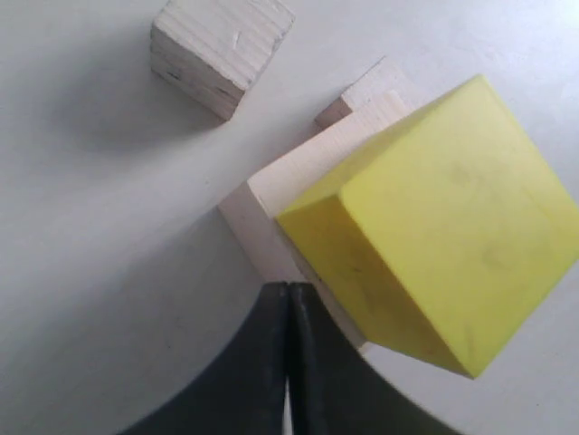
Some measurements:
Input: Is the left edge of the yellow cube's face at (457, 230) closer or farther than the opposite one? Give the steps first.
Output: Normal (right, down, forward): [0.28, -0.07, -0.96]
Result: closer
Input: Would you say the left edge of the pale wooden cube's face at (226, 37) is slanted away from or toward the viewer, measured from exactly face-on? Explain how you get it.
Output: Normal (right, down, forward): [0.29, -0.09, -0.95]
Result: toward the viewer
